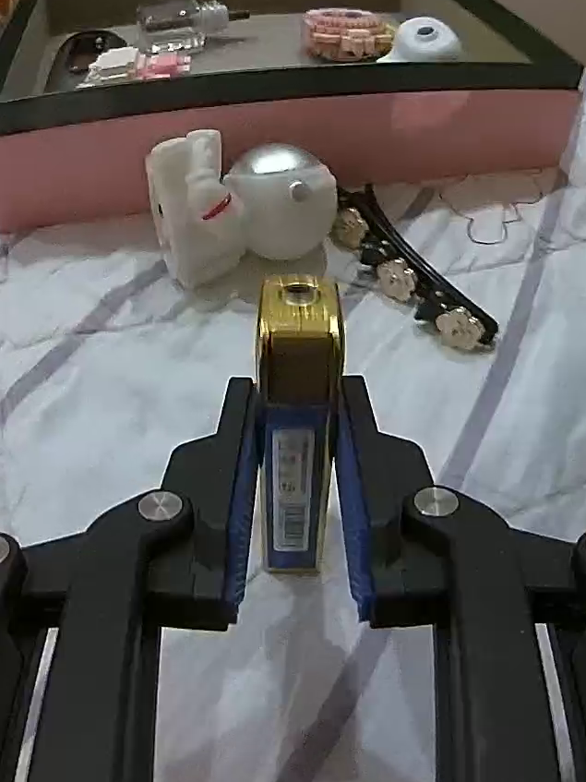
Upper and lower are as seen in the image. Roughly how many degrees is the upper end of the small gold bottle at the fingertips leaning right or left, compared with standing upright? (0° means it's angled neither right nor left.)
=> left by 7°
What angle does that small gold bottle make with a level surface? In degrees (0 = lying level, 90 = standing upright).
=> 66°
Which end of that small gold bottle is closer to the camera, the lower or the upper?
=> upper
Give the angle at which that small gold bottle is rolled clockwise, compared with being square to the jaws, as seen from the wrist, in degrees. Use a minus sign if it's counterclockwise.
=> 0
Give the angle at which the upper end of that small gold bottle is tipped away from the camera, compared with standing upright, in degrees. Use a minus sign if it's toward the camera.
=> 23
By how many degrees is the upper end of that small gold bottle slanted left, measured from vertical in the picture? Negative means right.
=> -1
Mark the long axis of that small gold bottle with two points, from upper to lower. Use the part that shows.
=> (298, 276) and (295, 575)
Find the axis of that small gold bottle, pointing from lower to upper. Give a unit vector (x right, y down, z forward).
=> [0.00, -0.84, -0.54]
